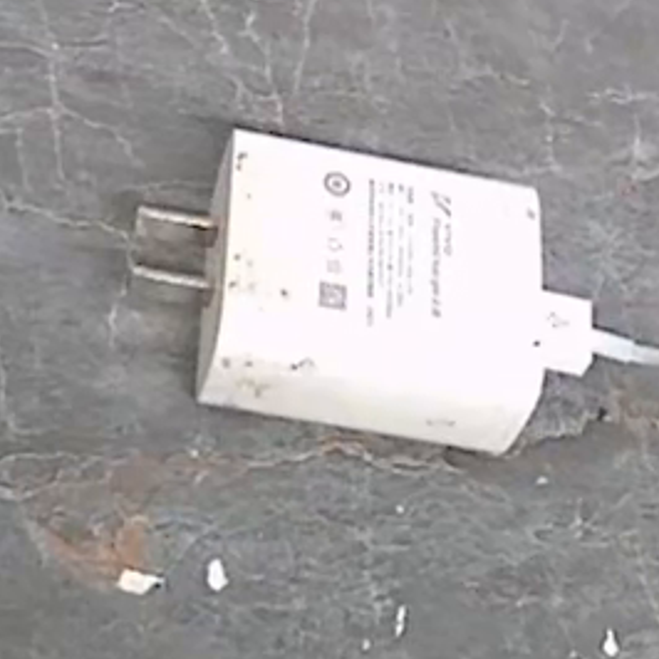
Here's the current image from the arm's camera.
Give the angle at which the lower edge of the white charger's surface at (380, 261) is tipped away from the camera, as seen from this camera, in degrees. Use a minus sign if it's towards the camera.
-36

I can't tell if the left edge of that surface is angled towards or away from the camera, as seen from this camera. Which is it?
towards

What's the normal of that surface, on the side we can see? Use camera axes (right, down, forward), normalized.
[0.26, -0.54, -0.80]

